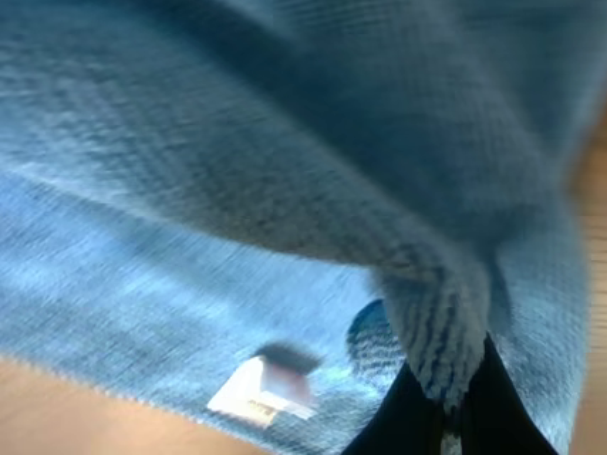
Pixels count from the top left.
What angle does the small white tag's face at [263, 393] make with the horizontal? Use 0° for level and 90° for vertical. 8°
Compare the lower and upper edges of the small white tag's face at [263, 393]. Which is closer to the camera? the upper edge
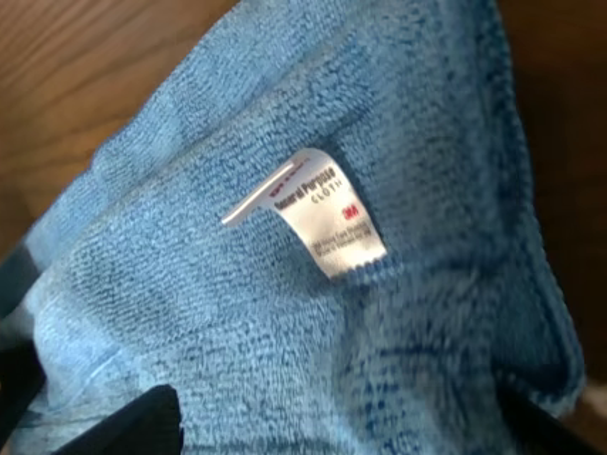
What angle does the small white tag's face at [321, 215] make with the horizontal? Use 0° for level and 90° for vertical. 9°
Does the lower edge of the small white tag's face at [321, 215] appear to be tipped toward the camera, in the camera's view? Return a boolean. false
